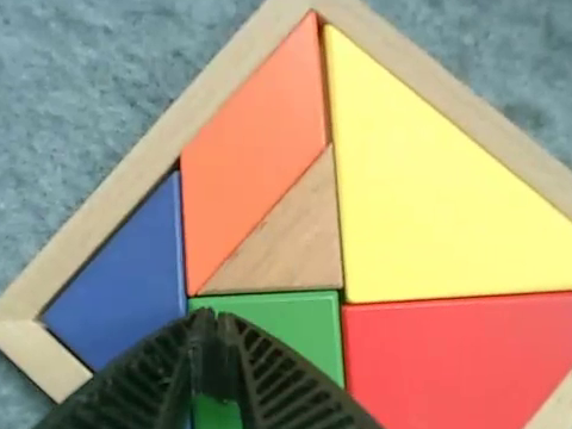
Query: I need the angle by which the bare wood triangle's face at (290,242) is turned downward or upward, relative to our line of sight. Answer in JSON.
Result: {"direction": "up", "degrees": 4}
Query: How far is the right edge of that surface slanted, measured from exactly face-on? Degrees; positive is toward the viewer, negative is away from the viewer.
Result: -2
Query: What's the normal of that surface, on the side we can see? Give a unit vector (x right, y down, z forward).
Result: [0.03, -0.13, -0.99]
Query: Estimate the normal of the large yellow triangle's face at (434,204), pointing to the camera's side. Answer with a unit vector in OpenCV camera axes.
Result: [0.06, -0.13, -0.99]
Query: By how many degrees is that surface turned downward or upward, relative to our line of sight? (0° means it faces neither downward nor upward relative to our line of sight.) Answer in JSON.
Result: {"direction": "up", "degrees": 9}
